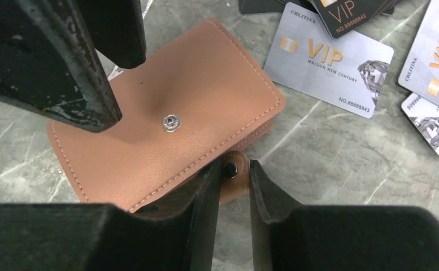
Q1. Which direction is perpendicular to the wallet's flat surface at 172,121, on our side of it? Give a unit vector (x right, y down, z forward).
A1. (-0.12, -0.23, -0.97)

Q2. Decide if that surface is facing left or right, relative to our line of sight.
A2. left

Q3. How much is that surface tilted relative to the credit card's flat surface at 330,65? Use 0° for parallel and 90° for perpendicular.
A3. 18 degrees

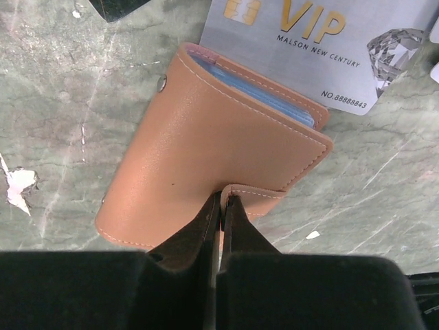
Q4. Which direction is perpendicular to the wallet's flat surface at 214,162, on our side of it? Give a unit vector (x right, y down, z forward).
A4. (0.11, 0.67, -0.73)

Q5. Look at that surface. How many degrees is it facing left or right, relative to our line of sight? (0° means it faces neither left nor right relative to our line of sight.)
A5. 7 degrees right

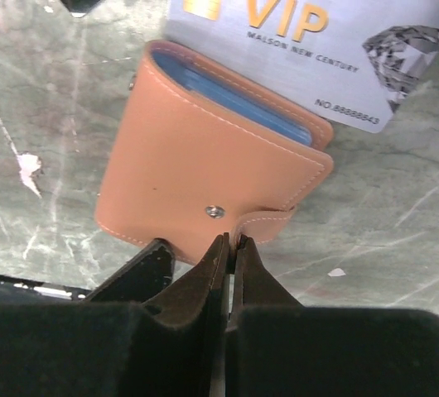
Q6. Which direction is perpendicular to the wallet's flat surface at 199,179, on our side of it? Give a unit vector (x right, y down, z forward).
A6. (-0.18, 0.75, -0.64)

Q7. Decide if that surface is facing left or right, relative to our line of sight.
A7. left

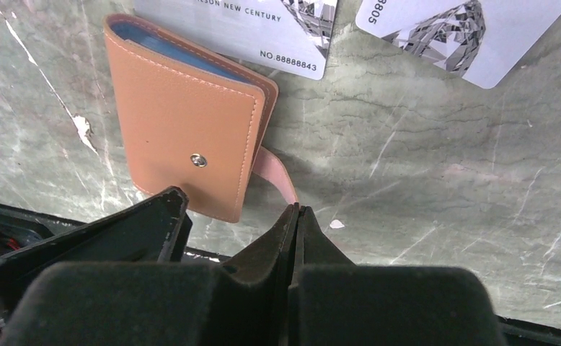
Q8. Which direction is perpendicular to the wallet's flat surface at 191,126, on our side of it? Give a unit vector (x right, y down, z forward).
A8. (-0.30, 0.68, -0.67)

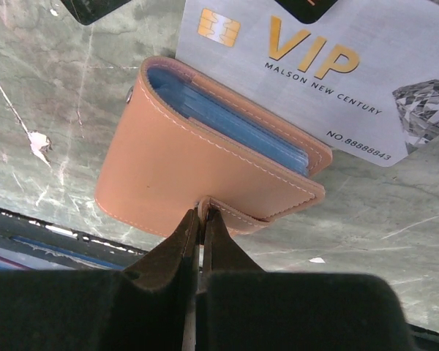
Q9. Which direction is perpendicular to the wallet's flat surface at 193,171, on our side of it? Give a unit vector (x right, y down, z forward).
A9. (-0.24, 0.80, -0.55)

